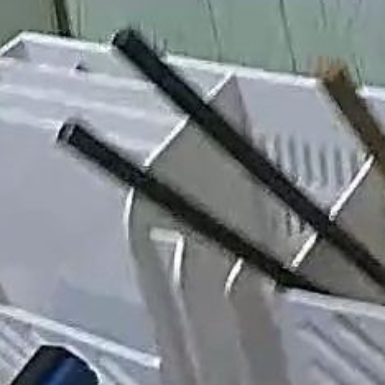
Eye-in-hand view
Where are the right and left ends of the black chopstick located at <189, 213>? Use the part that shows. <319, 296> and <61, 126>
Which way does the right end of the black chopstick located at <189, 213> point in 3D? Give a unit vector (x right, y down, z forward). (0.73, 0.48, 0.48)
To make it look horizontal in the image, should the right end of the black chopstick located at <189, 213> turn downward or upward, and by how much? Turn it 33° up
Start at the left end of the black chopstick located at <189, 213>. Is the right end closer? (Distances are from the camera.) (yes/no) No
